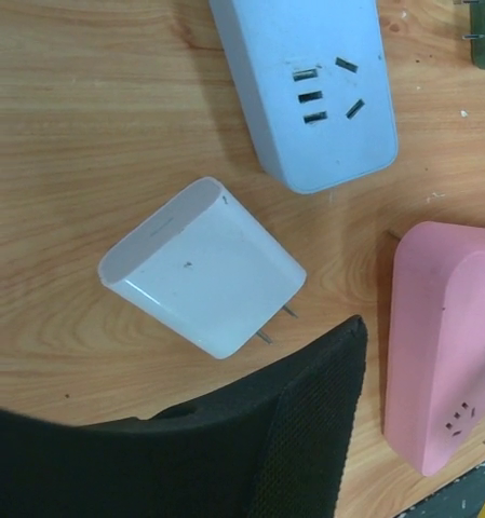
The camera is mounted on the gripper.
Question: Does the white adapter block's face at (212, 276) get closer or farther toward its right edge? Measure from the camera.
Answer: farther

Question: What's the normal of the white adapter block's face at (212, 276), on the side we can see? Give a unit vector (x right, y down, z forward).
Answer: (0.30, 0.30, -0.91)

